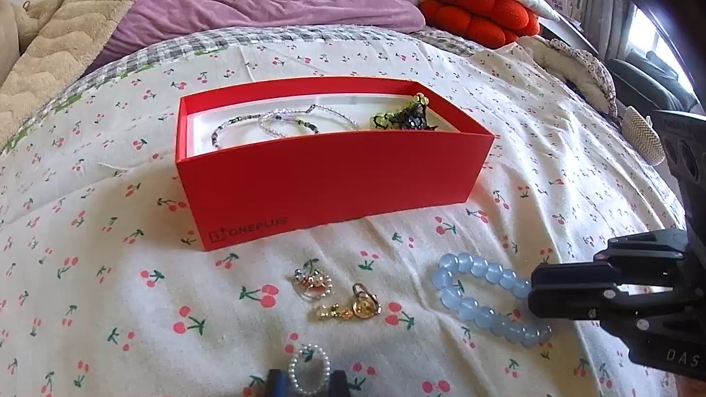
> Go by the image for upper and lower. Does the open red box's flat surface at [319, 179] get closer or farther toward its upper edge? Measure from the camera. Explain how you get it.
Normal (right, down, forward): (0.39, 0.61, -0.69)
Result: Closer.
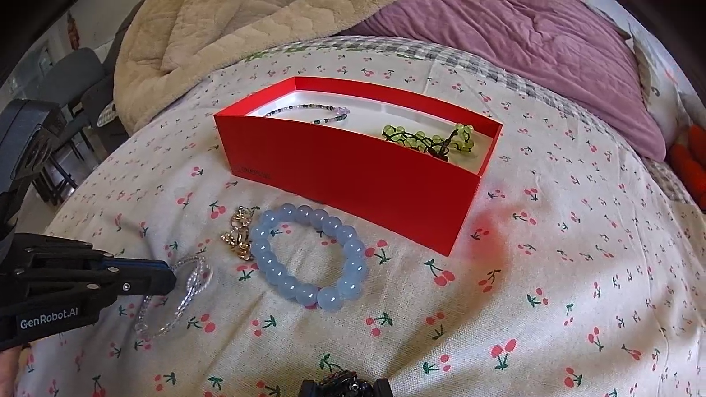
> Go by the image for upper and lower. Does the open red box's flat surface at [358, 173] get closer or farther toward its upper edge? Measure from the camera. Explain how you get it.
Normal (right, down, forward): (-0.51, 0.53, -0.68)
Result: Closer.
